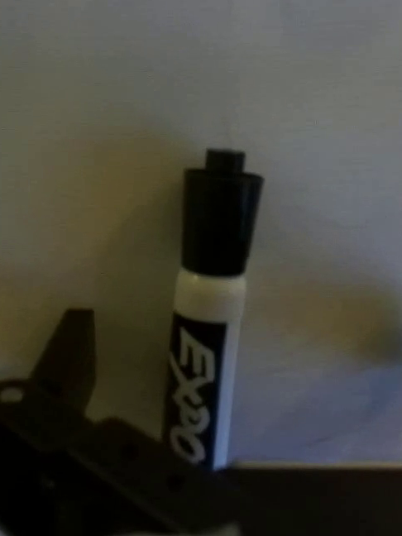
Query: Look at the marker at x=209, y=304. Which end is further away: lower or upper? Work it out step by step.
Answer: Ends: lower x=194, y=466; upper x=223, y=149
Axis, upper to lower (right, down, forward): (-0.09, 0.97, 0.24)
Result: lower
